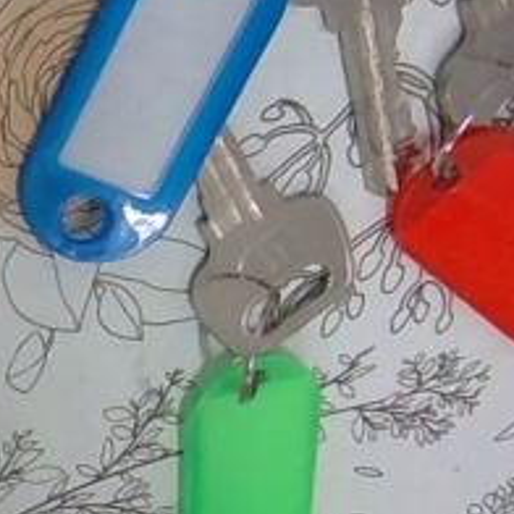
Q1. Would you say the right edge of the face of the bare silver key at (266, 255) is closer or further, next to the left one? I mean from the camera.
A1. further

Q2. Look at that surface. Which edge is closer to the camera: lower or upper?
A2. the upper edge

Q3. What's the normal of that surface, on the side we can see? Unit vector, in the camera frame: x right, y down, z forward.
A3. (0.54, 0.31, -0.78)

